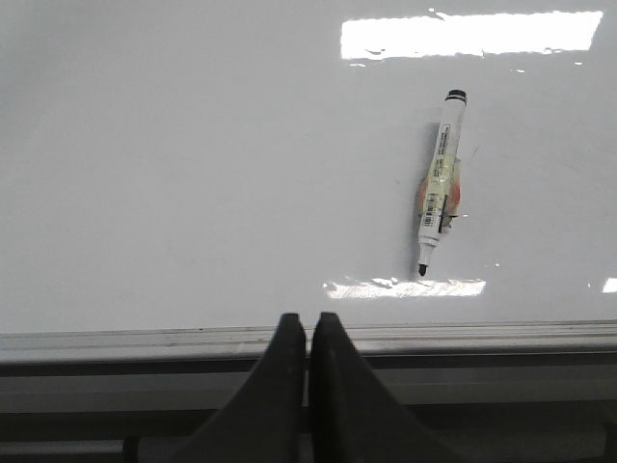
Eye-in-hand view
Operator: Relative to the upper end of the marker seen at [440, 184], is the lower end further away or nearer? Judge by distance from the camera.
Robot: nearer
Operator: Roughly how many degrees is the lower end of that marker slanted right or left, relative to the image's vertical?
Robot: left by 11 degrees
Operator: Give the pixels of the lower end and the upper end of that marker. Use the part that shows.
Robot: [423, 275] and [458, 90]
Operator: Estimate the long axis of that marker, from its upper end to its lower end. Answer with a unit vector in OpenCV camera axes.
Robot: (-0.23, 0.96, -0.17)
